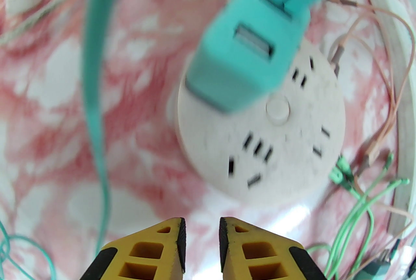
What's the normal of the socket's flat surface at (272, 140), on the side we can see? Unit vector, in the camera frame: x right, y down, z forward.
x=0.18, y=-0.03, z=-0.98
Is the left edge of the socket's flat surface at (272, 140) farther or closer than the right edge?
closer
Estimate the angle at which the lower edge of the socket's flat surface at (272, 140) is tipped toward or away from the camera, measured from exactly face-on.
2° toward the camera
